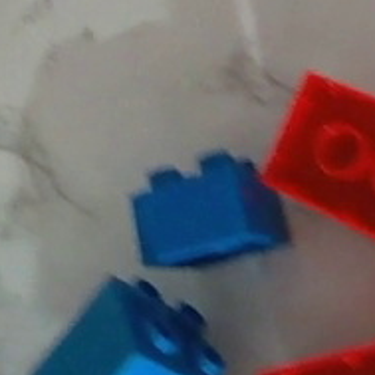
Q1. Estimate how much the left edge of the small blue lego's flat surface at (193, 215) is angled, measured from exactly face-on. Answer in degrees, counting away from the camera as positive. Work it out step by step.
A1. Normal (right, down, forward): x=-0.45, y=-0.11, z=-0.89
Result: 26

